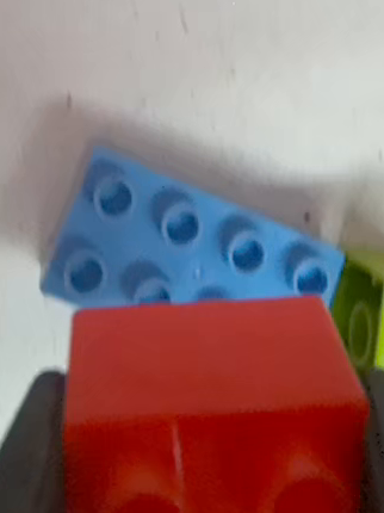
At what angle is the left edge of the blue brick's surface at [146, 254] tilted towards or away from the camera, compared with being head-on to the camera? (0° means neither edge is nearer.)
7 degrees towards the camera
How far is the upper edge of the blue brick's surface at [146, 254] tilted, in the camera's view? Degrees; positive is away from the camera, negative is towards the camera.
-12
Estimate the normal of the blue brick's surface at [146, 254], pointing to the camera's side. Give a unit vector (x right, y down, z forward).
x=0.18, y=0.21, z=-0.96
